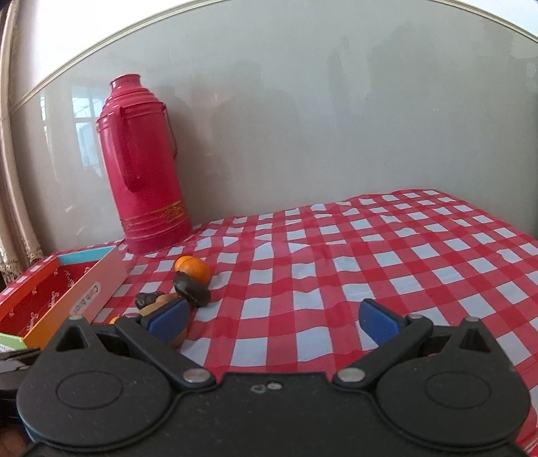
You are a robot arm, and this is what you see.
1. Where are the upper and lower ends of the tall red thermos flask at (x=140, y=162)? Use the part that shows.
(x=127, y=74) and (x=162, y=249)
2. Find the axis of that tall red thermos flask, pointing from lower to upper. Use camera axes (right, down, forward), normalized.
x=-0.13, y=-0.93, z=-0.35
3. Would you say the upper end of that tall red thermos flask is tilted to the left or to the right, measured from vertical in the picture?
left
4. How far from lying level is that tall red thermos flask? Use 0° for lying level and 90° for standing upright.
87 degrees
